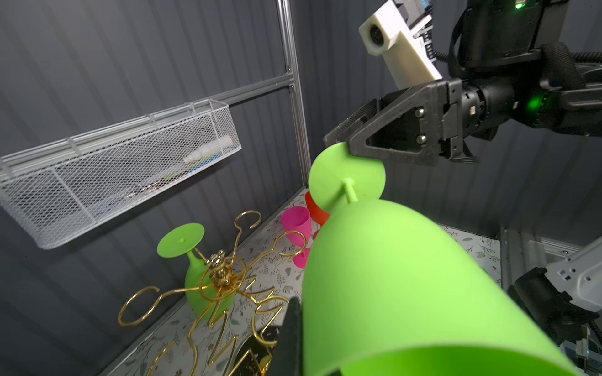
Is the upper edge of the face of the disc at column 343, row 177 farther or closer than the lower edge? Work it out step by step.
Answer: Normal (right, down, forward): x=-0.05, y=0.33, z=-0.94
Result: closer
